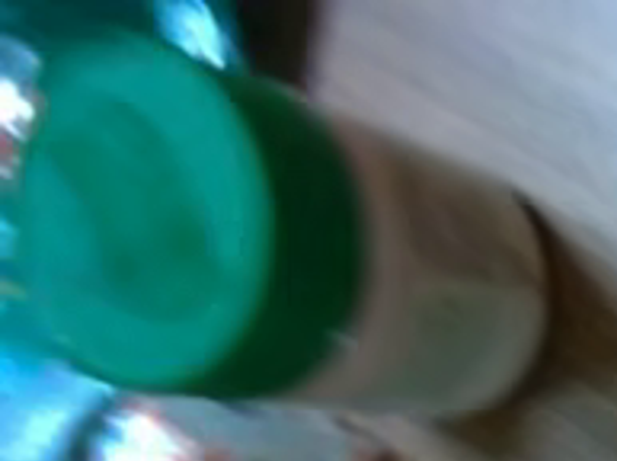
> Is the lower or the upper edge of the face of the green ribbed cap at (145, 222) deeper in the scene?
the upper edge
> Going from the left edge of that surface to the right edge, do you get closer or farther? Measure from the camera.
closer
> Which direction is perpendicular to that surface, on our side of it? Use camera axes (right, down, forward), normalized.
x=-0.72, y=-0.15, z=-0.68
